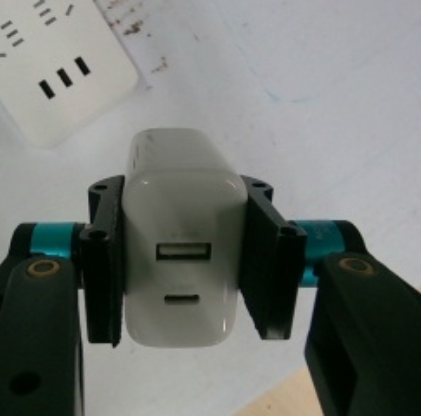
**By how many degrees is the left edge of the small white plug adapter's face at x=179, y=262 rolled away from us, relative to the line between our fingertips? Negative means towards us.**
0

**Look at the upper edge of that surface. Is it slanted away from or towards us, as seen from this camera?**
towards us

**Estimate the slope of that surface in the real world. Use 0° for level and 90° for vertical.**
14 deg

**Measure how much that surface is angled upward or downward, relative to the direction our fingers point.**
1 deg downward

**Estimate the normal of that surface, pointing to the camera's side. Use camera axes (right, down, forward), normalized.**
[0.18, 0.32, -0.93]

